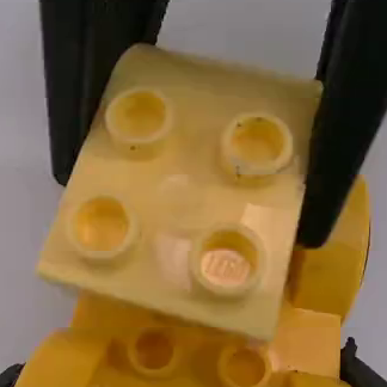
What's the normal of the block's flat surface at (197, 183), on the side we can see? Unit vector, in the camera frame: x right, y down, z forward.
[0.02, -0.39, -0.92]
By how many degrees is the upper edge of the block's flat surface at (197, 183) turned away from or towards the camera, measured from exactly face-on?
Away by 24 deg.
